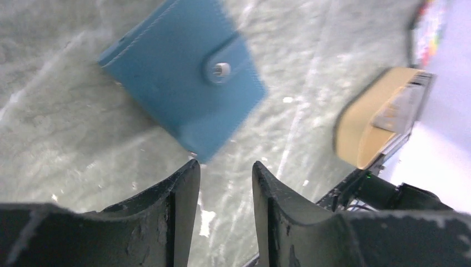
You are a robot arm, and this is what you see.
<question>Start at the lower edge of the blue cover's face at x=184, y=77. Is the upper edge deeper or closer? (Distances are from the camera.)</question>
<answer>closer</answer>
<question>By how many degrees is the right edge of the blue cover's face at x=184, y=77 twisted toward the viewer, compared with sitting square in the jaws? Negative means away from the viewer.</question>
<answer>-38</answer>
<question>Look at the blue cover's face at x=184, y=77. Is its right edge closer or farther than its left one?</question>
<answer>farther</answer>
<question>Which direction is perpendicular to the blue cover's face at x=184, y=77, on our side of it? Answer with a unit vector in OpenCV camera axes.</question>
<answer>x=0.61, y=0.37, z=-0.70</answer>
